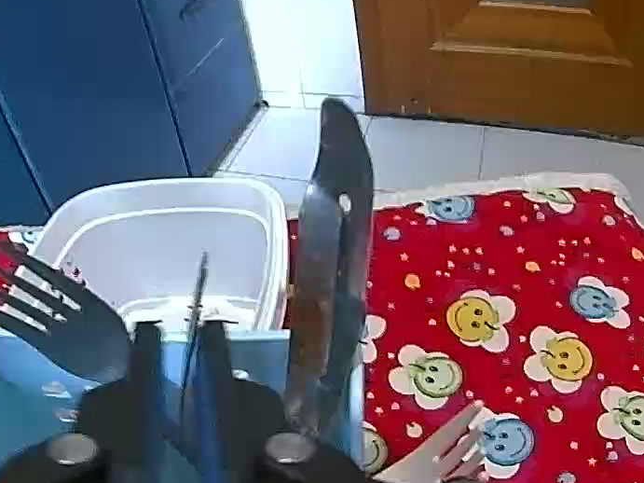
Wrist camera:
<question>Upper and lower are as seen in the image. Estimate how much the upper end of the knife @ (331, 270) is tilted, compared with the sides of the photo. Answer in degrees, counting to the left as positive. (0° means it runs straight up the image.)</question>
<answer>-5</answer>
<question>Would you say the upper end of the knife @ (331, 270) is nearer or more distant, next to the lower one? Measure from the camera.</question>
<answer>Nearer.</answer>
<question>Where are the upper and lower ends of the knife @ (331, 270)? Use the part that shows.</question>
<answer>(341, 97) and (310, 442)</answer>
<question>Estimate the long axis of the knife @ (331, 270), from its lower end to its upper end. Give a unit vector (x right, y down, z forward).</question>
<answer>x=0.06, y=-0.91, z=-0.42</answer>
